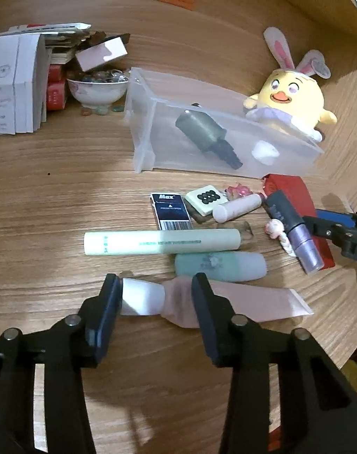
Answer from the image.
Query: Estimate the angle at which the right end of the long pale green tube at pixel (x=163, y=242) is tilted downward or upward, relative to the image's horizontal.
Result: 1° upward
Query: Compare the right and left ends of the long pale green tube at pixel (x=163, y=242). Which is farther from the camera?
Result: the right end
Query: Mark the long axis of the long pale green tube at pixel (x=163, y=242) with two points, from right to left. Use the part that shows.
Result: (x=243, y=240) and (x=83, y=243)
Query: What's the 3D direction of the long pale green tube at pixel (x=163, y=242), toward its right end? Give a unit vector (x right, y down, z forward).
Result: x=0.97, y=-0.01, z=0.24
